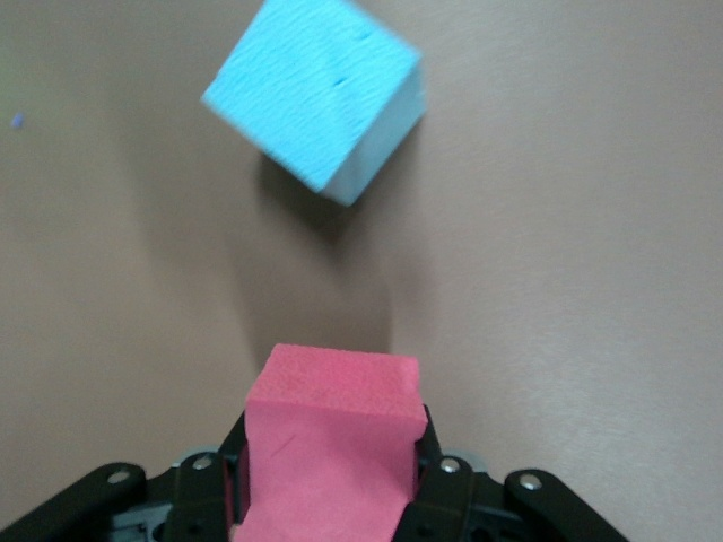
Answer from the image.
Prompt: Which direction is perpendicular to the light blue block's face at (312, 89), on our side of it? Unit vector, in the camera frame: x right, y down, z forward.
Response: x=-0.16, y=0.08, z=-0.98

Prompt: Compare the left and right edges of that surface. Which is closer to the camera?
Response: The right edge

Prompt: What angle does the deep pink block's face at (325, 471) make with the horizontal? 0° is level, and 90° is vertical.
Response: 8 degrees

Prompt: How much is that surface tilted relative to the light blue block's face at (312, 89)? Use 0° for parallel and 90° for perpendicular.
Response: 8 degrees

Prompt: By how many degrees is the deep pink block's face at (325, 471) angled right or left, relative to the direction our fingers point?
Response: 0 degrees

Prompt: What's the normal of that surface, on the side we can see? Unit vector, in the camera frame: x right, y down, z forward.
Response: x=-0.01, y=0.06, z=-1.00

